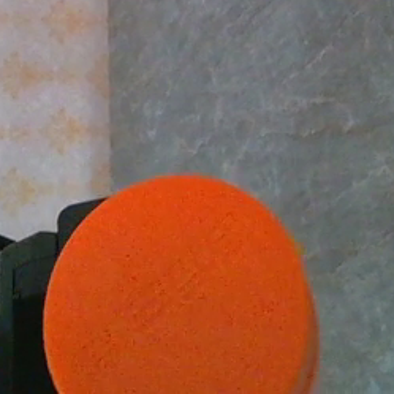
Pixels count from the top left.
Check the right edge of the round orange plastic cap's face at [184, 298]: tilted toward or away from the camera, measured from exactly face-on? Toward
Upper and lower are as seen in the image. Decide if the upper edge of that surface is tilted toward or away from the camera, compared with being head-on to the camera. Away
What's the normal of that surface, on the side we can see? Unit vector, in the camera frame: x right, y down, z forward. [-0.14, -0.39, -0.91]
